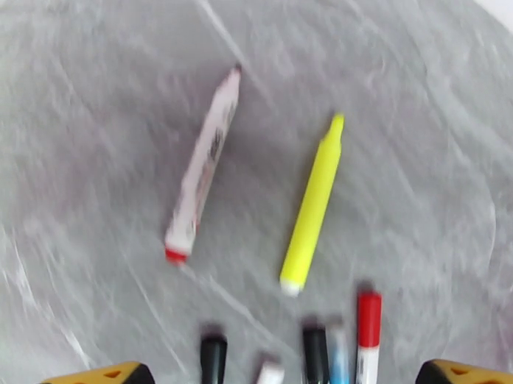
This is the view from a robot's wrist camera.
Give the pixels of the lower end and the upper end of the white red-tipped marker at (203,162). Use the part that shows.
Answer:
(174,263) and (239,65)
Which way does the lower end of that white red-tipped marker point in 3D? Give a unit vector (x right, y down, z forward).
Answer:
x=-0.25, y=0.94, z=-0.23
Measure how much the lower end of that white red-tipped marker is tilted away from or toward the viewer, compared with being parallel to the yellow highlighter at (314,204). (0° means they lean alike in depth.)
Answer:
1 deg toward the viewer
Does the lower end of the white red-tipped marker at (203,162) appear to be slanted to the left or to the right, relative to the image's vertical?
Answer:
to the left
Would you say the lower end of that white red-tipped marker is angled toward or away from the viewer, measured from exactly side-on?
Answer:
toward the viewer
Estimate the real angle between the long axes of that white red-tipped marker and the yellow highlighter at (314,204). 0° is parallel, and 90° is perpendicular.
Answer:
3 deg
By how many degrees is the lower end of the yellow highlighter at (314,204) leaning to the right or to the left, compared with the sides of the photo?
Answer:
16 deg to the left
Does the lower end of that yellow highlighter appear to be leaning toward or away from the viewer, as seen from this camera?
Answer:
toward the viewer
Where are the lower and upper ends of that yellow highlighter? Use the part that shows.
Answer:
(288,294) and (339,113)
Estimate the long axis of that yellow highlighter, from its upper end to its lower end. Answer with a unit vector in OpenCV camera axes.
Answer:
x=-0.30, y=0.93, z=-0.22
